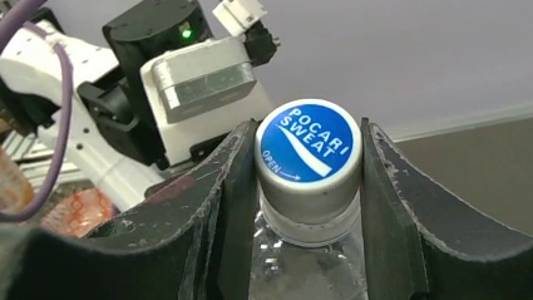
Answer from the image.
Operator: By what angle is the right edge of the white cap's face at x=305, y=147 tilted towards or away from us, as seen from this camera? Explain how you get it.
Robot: Normal (right, down, forward): [-0.13, -0.56, -0.82]
Result: 5° towards us.
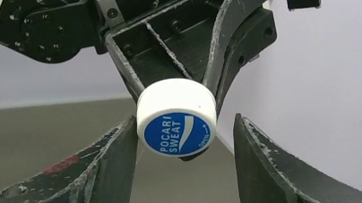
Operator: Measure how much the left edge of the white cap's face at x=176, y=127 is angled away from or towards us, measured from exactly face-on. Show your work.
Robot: Normal (right, down, forward): [0.04, 0.73, -0.68]
Result: 3° towards us.
